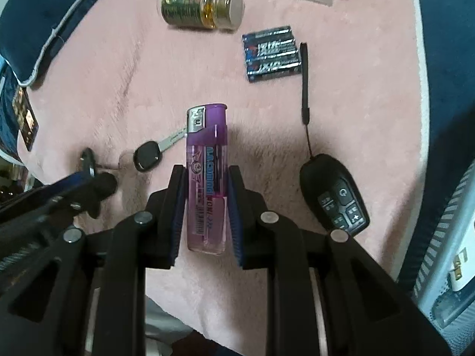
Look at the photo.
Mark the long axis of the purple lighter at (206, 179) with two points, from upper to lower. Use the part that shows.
(206, 103) and (206, 254)
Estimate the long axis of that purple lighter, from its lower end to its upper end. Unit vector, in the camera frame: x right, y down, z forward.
x=-0.01, y=-1.00, z=-0.08
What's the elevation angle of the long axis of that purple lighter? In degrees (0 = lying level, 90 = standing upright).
8°.
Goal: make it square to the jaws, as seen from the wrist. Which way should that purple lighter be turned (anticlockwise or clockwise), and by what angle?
0°.
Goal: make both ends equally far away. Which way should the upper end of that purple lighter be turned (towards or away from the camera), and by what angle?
Turn it away from the camera by 5°.
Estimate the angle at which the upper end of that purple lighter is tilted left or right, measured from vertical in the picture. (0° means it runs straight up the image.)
0°.
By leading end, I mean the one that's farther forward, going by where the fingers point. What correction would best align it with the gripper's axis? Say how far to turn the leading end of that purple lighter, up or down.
Turn it down by 65°.
